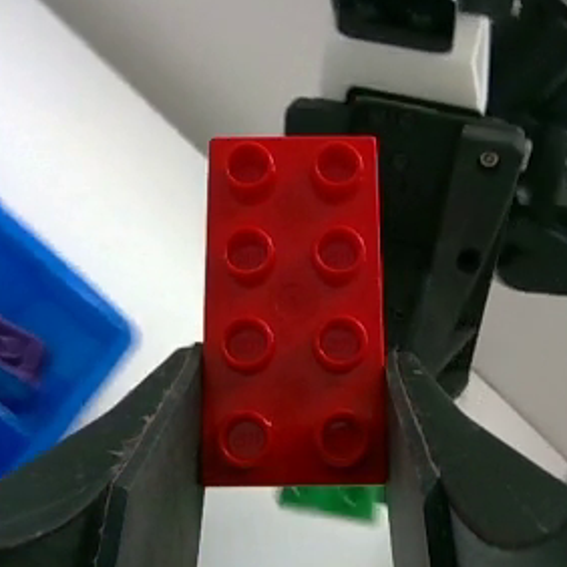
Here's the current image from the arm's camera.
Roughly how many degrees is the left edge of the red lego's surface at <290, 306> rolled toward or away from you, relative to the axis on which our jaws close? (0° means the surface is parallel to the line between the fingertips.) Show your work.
Normal (right, down, forward): [-0.04, -0.21, -0.98]
Line between the fingertips: [1.00, -0.01, -0.06]
Result: 1° toward
